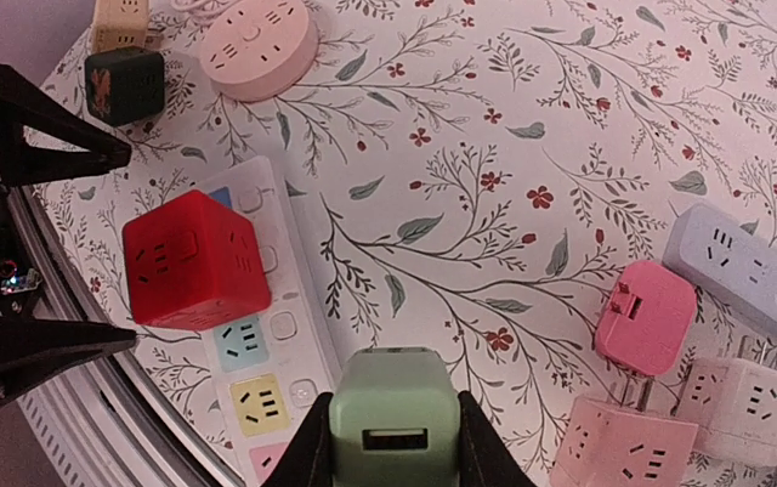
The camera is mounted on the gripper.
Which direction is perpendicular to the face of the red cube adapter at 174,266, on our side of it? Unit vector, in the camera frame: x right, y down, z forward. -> x=-0.17, y=-0.21, z=-0.96
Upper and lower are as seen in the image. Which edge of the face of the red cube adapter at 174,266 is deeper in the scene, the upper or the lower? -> the upper edge
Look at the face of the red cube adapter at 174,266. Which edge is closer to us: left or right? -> the right edge
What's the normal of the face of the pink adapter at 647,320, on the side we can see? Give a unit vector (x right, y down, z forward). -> x=-0.19, y=-0.24, z=-0.95
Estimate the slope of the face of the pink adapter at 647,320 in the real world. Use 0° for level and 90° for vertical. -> 3°
